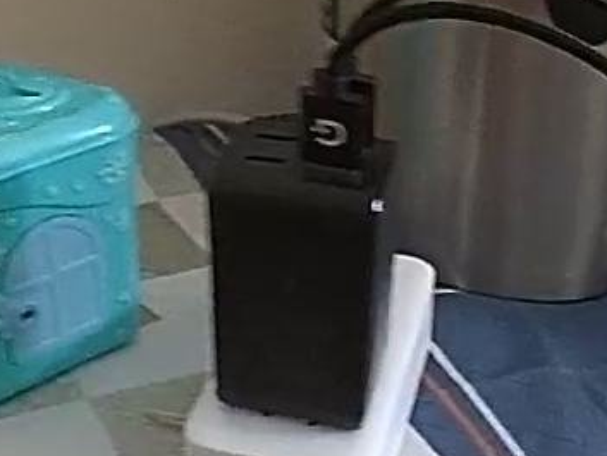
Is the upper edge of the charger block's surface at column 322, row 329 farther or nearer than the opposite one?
nearer
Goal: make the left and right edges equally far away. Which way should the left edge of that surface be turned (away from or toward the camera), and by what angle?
turn it toward the camera by 11°
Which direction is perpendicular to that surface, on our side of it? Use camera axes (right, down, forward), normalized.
(-0.17, 0.46, -0.87)
